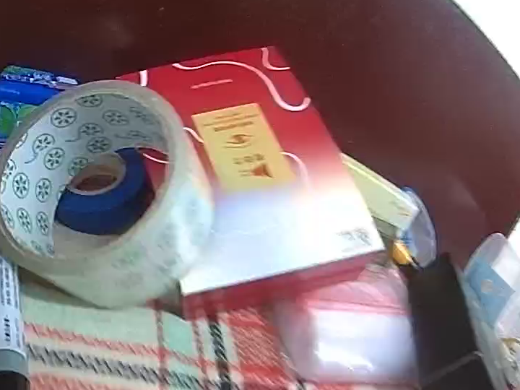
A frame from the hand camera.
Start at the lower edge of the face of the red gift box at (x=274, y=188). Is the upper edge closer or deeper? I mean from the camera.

deeper

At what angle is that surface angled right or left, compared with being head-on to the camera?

right by 4 degrees

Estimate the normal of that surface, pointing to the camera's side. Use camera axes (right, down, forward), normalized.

(0.03, -0.56, -0.83)

